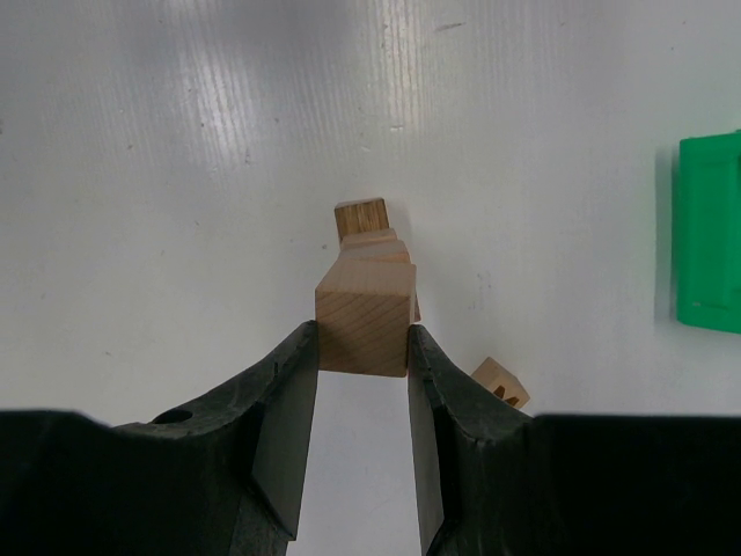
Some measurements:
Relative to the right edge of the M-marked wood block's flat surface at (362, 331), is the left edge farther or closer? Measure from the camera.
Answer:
Farther.
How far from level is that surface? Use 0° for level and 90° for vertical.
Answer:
7 degrees.
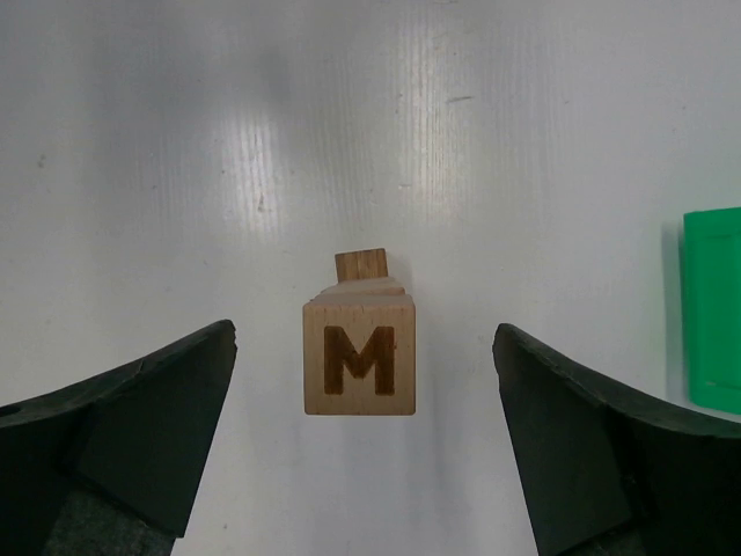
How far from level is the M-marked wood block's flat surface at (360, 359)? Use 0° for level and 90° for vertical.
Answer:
3 degrees.
